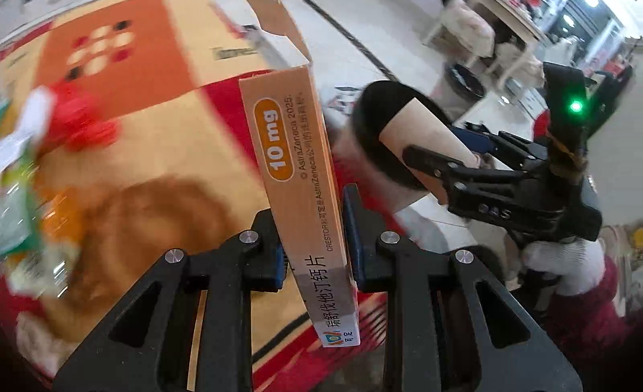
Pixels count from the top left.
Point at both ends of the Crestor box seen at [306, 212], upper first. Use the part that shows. [272, 72] and [346, 347]
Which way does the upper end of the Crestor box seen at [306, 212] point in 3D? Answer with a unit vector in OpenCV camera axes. x=-0.19, y=-0.85, z=-0.49
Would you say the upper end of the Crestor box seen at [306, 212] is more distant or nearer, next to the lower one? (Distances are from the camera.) Nearer.
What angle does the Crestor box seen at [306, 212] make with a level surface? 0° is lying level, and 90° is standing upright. 45 degrees.
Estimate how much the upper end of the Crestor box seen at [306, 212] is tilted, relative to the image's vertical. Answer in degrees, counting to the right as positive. -15
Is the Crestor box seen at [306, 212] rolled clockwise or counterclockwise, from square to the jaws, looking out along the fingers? CCW.
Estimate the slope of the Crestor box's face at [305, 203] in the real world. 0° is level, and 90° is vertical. 56 degrees.
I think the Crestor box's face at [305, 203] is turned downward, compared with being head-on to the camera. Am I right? Yes.
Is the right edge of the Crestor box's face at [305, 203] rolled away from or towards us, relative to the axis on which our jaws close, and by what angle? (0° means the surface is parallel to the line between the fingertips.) 0 degrees.
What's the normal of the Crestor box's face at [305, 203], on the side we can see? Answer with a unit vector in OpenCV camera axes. x=0.03, y=0.49, z=-0.87
